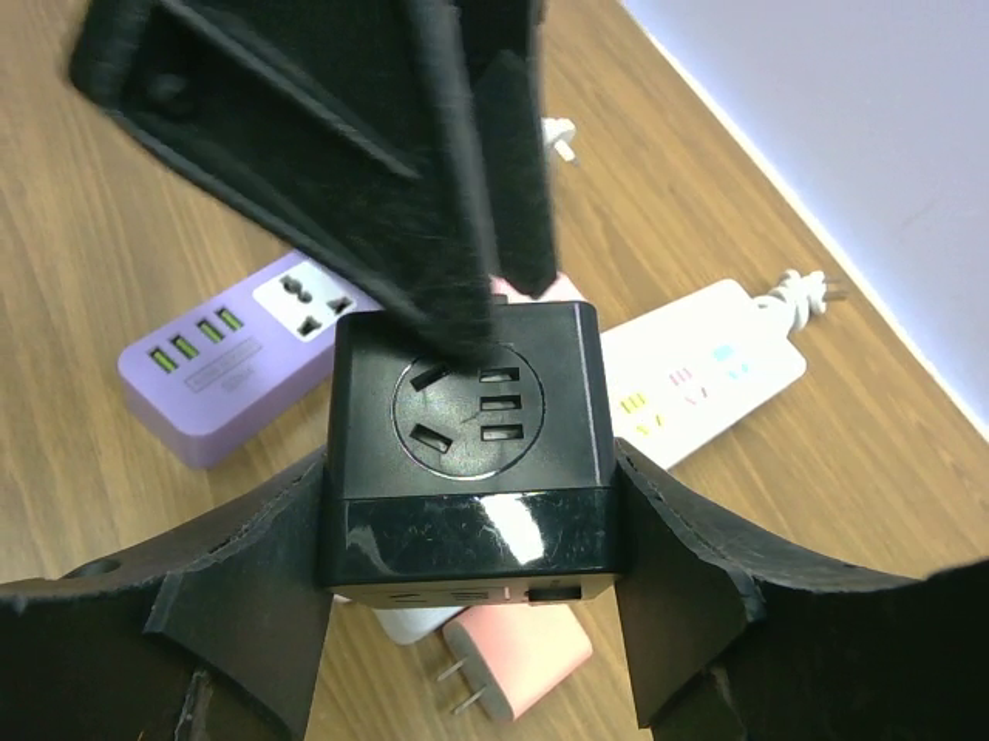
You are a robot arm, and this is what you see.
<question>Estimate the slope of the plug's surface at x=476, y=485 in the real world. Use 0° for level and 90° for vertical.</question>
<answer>24 degrees</answer>
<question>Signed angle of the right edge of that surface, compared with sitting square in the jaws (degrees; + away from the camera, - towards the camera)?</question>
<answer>0</answer>
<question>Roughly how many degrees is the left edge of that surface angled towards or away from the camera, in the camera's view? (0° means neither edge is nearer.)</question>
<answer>3 degrees away</answer>
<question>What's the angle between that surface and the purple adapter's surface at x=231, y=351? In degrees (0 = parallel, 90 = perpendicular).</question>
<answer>23 degrees</answer>
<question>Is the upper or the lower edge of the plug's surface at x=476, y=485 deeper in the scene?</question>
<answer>upper</answer>
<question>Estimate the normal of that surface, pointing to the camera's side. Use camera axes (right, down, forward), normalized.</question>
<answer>[-0.02, -0.40, -0.92]</answer>
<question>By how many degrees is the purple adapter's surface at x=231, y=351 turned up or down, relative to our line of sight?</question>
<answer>31 degrees up</answer>
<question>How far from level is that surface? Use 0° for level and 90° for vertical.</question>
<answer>3 degrees</answer>
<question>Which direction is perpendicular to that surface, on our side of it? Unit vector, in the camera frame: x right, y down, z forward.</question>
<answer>[0.36, -0.49, -0.79]</answer>
